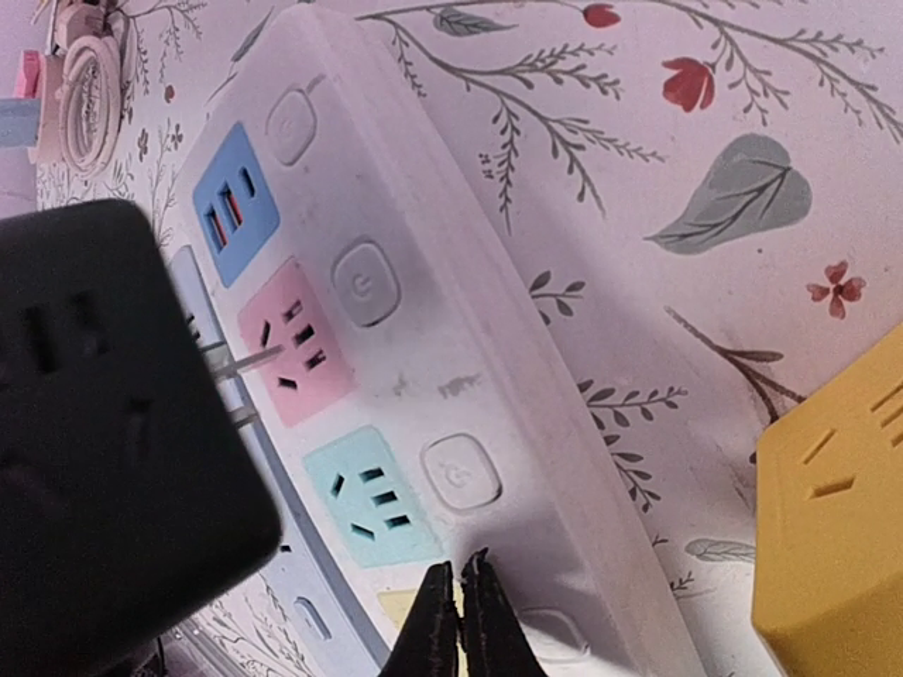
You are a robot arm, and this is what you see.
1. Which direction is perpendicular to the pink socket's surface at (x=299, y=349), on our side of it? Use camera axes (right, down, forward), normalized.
[-0.55, 0.22, -0.81]
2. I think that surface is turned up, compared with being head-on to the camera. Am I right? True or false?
false
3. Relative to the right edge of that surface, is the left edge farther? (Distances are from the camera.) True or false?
true
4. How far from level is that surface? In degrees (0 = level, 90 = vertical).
1 deg
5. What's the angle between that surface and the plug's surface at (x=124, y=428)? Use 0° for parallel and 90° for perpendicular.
88 deg
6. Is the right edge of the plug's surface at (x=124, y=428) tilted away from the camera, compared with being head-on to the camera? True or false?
true
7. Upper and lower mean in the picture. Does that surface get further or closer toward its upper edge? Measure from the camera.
further
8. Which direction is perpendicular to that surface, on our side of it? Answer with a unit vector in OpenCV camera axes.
[0.70, -0.37, -0.62]
